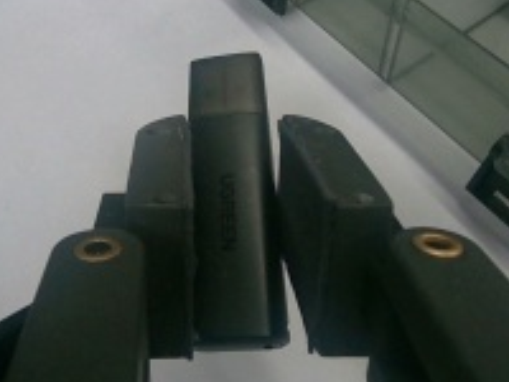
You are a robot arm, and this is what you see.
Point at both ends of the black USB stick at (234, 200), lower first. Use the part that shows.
(244, 348) and (224, 56)

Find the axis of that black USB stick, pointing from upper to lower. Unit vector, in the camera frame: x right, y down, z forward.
(0.08, 0.90, -0.43)

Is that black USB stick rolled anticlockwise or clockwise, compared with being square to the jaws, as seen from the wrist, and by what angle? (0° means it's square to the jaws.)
2 deg anticlockwise

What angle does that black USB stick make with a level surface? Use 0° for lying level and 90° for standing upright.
3 deg

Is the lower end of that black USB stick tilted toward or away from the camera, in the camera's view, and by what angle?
26 deg toward the camera

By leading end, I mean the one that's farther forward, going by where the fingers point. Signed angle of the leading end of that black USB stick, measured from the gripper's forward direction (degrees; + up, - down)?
46

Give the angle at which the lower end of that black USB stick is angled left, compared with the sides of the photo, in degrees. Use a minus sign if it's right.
-4

